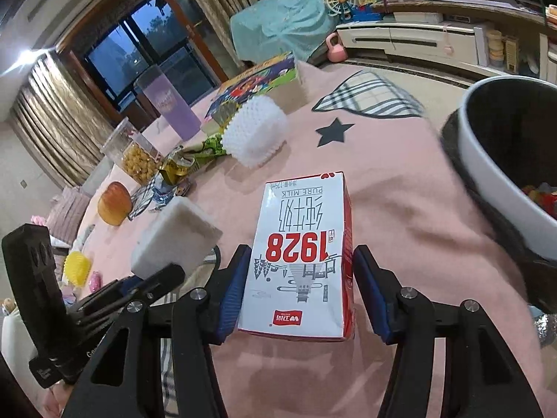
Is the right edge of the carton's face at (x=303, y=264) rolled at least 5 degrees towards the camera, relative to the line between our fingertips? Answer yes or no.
yes
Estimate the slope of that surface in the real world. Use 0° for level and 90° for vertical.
7 degrees
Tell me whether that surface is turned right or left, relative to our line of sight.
left
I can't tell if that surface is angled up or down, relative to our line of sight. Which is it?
up
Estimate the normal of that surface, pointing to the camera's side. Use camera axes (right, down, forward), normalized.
[-0.39, -0.54, -0.75]
